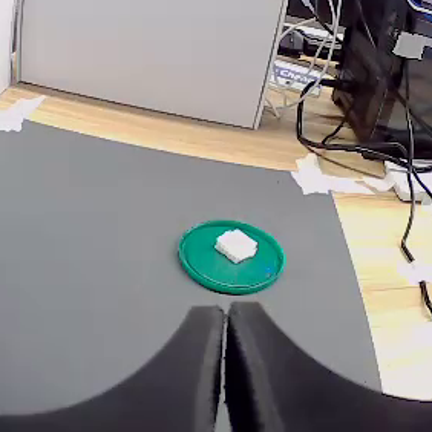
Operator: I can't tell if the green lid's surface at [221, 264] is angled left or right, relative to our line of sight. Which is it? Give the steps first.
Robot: Normal (right, down, forward): (0.17, -0.77, -0.62)
Result: right
